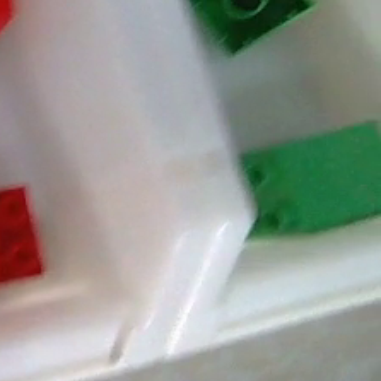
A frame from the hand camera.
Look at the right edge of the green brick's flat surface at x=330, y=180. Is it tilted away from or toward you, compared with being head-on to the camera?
Away from me
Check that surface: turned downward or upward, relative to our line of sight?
Upward
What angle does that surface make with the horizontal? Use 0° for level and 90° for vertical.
1 degree
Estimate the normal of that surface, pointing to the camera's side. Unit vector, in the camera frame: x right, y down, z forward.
(0.51, -0.14, -0.85)
